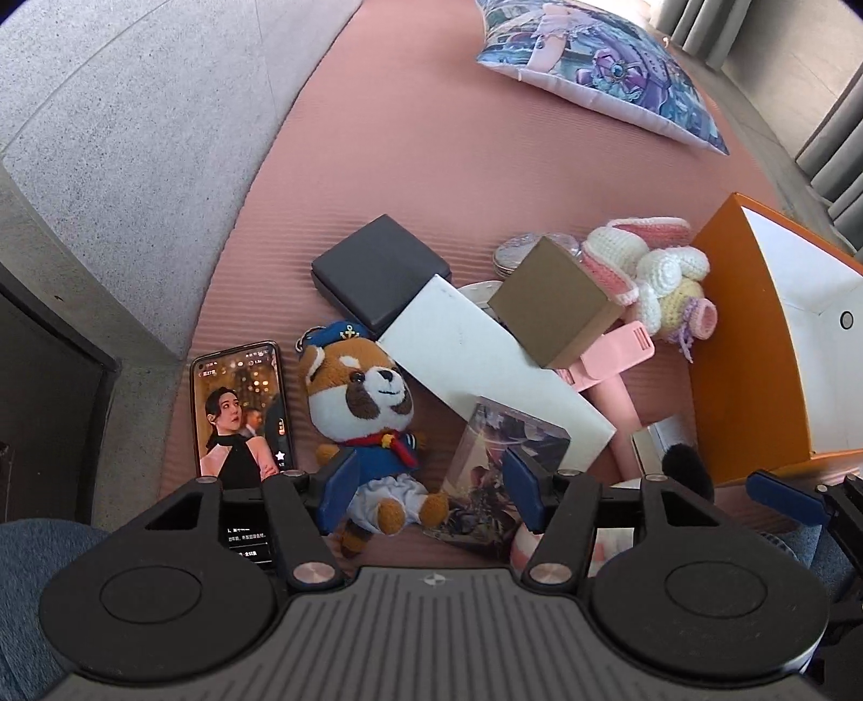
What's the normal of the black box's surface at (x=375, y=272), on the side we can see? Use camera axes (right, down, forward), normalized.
x=0.07, y=-0.39, z=-0.92
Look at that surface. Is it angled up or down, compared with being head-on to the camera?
Up.
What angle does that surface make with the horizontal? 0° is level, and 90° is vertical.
0 degrees.
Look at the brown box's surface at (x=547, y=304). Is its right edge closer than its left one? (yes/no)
Yes.
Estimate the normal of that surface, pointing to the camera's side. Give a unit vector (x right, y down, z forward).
x=-0.64, y=0.00, z=-0.77
